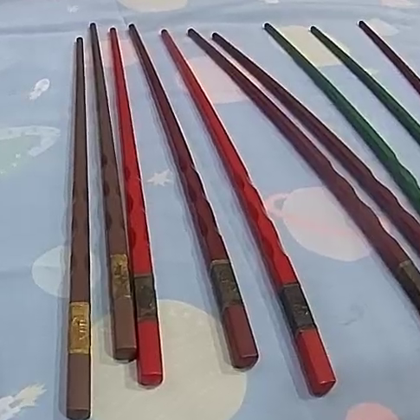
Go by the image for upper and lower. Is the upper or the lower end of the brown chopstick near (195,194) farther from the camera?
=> Upper
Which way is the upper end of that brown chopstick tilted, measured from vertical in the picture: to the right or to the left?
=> Left
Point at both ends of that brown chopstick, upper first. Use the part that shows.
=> (130,25) and (247,367)
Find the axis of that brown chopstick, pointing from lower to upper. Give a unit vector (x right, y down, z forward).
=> x=-0.24, y=-0.68, z=0.69
